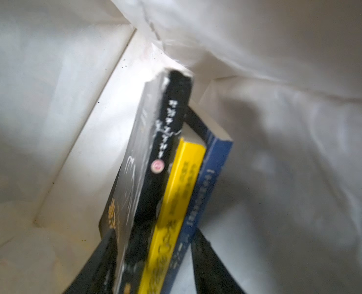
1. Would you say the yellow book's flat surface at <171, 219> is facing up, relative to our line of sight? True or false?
False.
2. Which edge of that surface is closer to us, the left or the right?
The left edge.
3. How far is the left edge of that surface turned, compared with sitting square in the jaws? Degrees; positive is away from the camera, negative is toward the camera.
-5
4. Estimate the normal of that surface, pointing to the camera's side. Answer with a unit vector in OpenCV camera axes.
[0.27, 0.25, -0.93]
